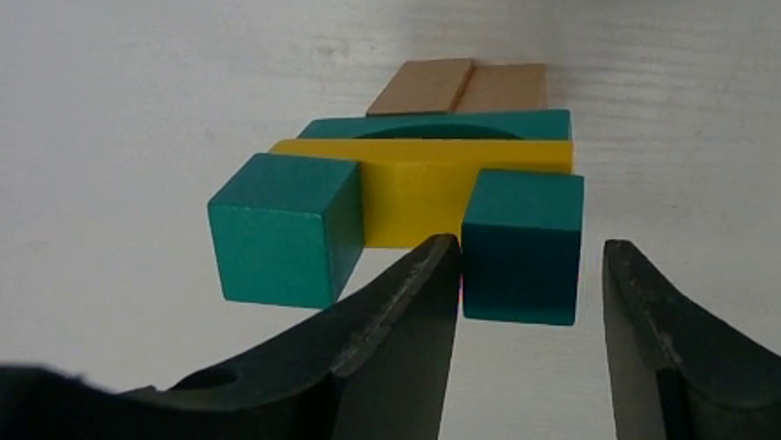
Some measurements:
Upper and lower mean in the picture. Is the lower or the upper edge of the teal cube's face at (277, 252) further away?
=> lower
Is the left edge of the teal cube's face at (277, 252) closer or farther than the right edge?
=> farther
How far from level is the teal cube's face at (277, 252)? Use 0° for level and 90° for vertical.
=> 2 degrees
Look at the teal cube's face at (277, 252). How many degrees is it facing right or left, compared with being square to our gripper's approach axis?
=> 1 degree left
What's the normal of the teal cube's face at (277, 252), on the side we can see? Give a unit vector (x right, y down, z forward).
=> x=-0.23, y=0.48, z=-0.84
